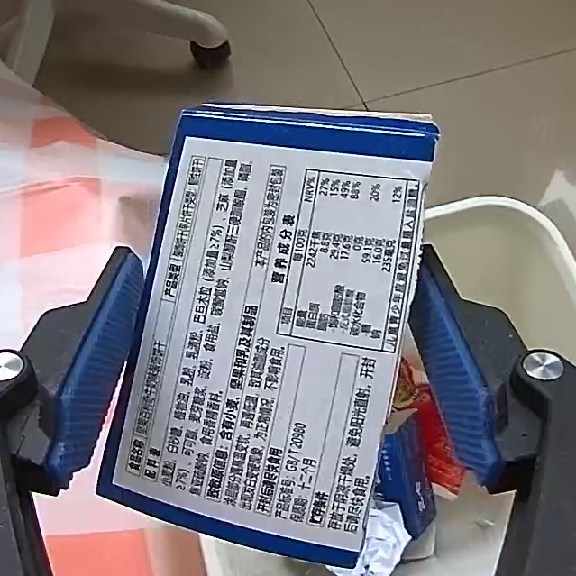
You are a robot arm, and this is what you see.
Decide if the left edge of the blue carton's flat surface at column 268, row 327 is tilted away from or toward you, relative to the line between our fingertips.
Away.
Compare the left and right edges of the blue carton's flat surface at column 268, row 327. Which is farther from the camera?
The left edge.
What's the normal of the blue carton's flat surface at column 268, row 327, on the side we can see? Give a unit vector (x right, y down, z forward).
x=-0.23, y=-0.10, z=-0.97
